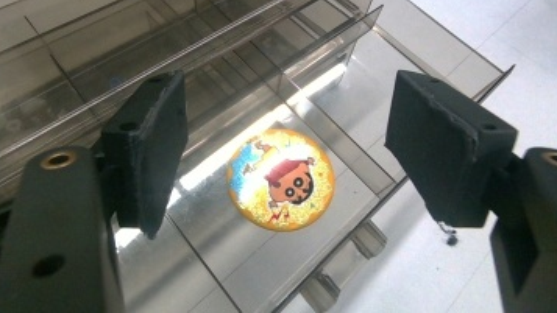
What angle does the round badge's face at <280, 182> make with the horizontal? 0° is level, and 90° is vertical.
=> 2 degrees
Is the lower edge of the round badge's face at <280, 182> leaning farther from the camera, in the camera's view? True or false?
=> false
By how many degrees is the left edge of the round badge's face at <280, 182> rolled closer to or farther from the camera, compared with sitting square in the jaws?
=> closer by 5 degrees
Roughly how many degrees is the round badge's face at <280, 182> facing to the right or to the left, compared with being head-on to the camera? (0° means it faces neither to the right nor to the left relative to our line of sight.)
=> right by 8 degrees
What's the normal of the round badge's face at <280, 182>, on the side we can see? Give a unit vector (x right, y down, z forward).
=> [0.12, -0.41, -0.90]
